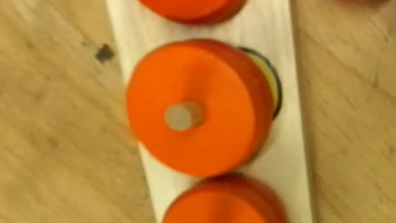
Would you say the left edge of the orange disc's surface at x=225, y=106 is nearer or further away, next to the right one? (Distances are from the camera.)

Further away.

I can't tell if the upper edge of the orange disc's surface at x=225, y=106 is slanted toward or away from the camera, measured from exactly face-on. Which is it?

Toward.

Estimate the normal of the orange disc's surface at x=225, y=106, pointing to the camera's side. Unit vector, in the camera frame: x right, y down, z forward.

[-0.31, 0.16, -0.94]

